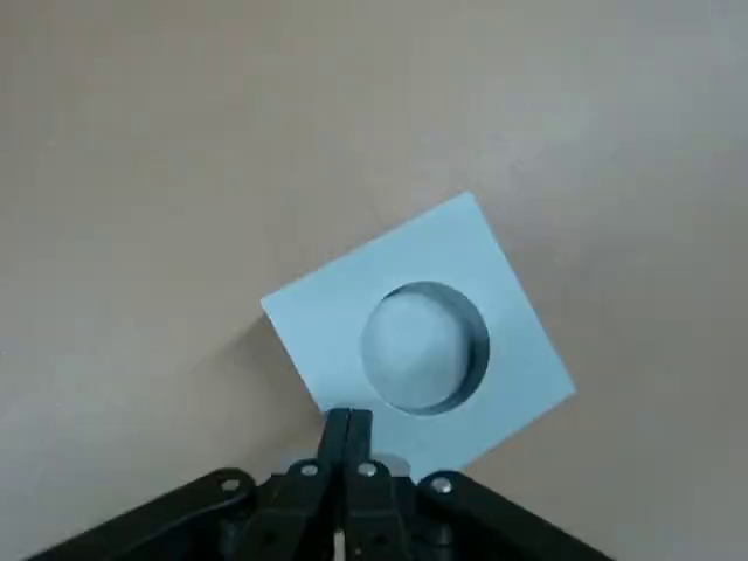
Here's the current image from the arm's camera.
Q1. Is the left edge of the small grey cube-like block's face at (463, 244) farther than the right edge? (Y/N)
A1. N

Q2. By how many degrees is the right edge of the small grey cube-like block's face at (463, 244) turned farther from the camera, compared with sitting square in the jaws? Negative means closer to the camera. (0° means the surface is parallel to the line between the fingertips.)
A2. 11

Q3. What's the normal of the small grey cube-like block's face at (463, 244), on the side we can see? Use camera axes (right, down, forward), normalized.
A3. (0.18, -0.09, -0.98)

